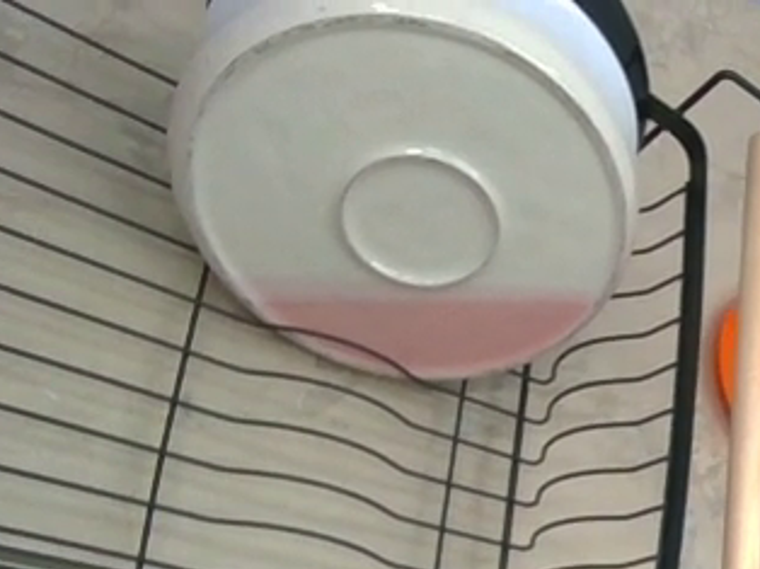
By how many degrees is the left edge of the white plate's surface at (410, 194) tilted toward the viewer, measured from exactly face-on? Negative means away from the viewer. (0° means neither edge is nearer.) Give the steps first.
Normal (right, down, forward): [-0.04, 0.60, -0.80]
Result: -2

